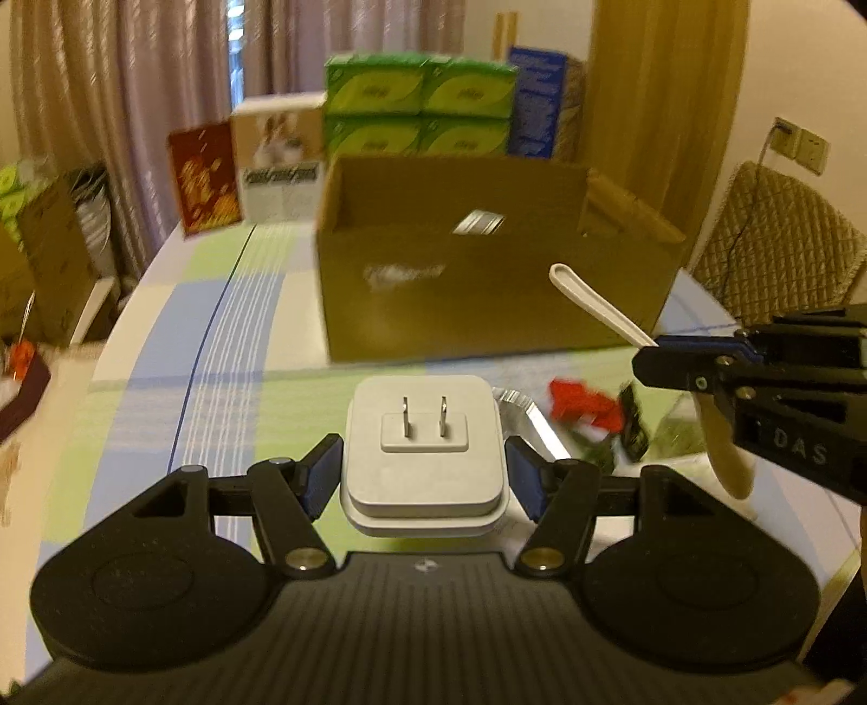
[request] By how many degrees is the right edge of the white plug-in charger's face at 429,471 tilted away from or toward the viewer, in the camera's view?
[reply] away by 1°
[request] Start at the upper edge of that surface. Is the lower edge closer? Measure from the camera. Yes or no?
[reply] yes
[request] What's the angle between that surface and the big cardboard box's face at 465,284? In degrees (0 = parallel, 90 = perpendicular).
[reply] 86°
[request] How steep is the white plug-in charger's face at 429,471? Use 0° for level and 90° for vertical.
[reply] 6°
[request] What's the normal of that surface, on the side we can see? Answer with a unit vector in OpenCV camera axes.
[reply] (0.02, -0.67, -0.74)
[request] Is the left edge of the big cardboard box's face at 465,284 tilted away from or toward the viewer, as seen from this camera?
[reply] toward
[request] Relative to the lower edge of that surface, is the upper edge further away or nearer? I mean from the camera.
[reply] nearer
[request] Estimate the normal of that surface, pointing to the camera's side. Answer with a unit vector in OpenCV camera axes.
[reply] (0.15, 0.68, -0.71)
